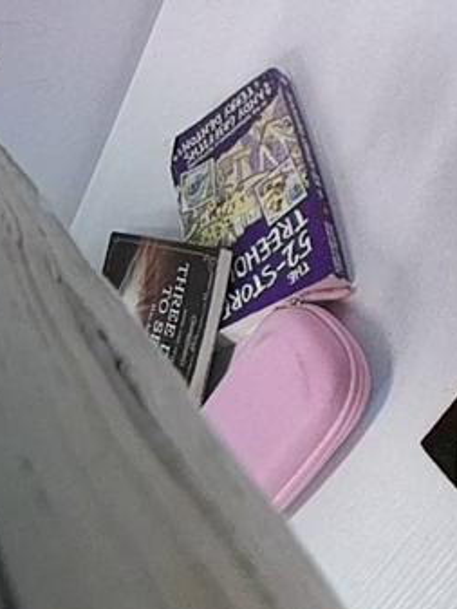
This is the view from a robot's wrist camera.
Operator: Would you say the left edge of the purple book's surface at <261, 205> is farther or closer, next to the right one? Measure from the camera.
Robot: Farther.
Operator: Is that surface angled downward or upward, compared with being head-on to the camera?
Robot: Upward.
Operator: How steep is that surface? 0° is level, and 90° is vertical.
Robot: 2°.
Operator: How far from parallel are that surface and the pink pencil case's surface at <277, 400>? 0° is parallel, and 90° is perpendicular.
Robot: 3°.
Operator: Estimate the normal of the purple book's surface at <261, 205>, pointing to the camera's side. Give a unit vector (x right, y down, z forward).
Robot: (-0.67, -0.28, -0.68)
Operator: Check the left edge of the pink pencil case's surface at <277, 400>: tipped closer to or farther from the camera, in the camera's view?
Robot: Farther from the camera.
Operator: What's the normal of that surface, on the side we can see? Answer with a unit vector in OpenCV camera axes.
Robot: (-0.71, -0.25, -0.66)
